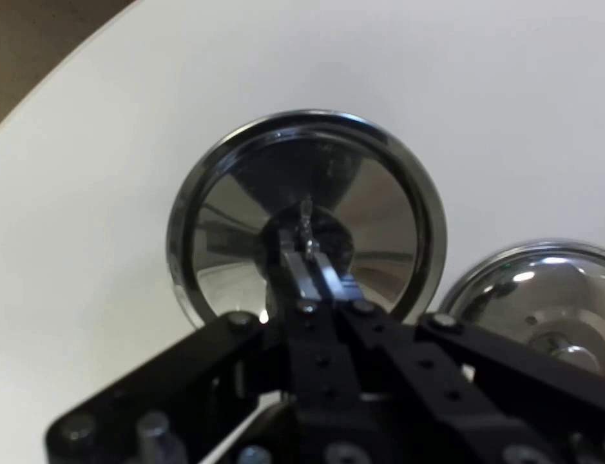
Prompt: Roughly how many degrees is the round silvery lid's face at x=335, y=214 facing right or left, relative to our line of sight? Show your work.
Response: Normal (right, down, forward): x=0.12, y=0.25, z=-0.96
Result: Right by 11°.

